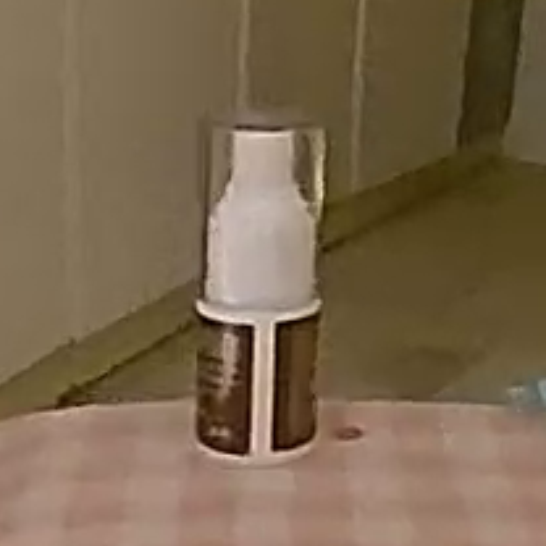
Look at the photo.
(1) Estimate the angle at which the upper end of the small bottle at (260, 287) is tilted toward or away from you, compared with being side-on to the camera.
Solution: 6 degrees toward
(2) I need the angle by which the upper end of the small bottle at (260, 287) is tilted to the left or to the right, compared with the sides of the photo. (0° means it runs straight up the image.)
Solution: 3 degrees right
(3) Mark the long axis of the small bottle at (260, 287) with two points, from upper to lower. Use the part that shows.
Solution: (269, 117) and (253, 458)
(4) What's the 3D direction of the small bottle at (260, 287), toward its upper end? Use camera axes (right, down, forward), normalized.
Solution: (0.03, -0.99, -0.10)
